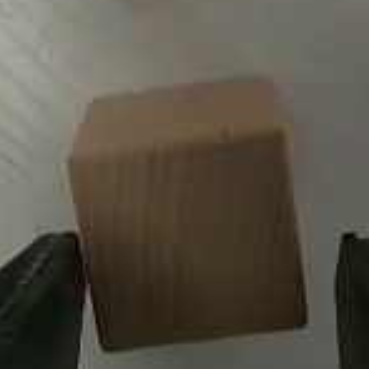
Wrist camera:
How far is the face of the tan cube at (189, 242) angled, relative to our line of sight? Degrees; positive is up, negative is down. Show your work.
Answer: Normal (right, down, forward): x=-0.04, y=0.31, z=-0.95
Result: -21
